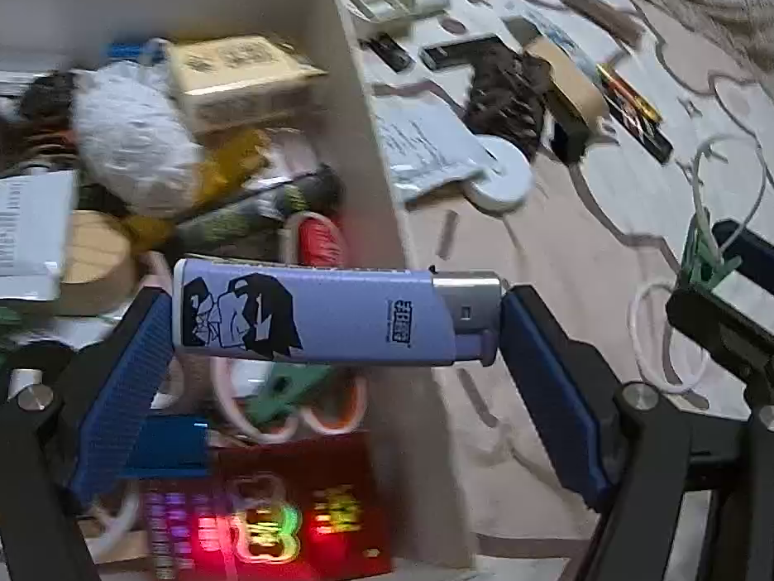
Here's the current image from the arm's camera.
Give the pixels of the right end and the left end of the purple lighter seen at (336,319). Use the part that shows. (502,320) and (169,306)
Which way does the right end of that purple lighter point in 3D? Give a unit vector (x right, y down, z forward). (0.99, 0.03, 0.10)
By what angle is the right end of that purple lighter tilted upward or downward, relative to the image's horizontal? 2° downward.
